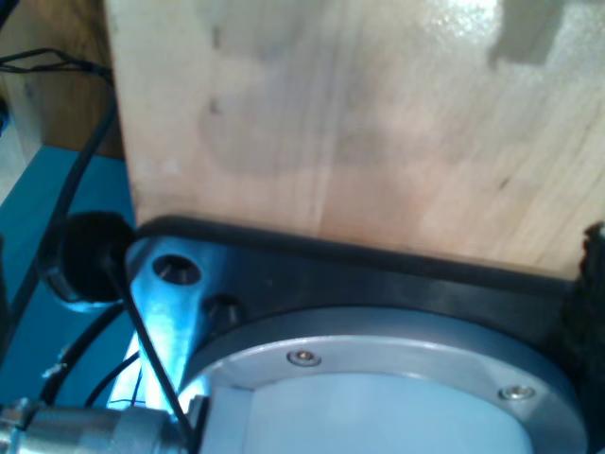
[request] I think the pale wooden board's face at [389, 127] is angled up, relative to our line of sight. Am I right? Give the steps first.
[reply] Normal (right, down, forward): [-0.10, 0.71, -0.70]
Result: no
